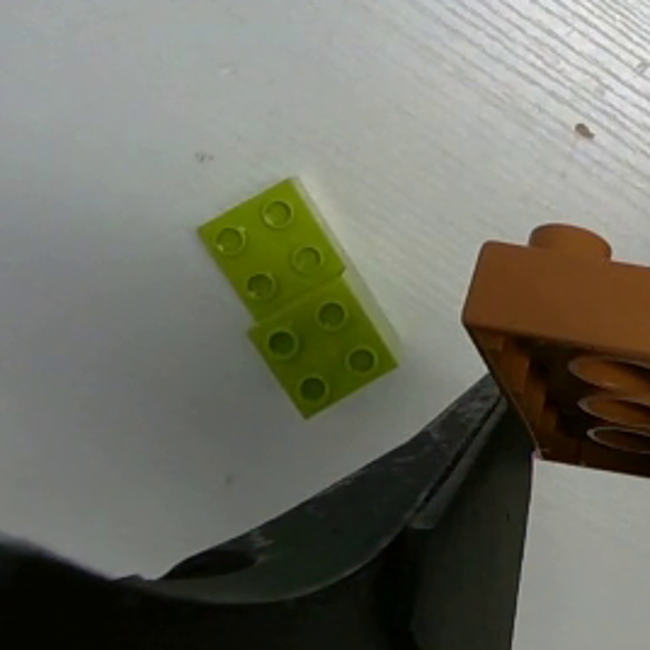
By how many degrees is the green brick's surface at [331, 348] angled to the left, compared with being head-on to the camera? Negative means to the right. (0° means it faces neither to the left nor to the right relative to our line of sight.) 6
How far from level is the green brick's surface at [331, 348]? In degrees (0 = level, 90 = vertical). 4°.
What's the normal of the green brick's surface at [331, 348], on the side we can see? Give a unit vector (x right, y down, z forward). x=-0.11, y=0.11, z=-0.99
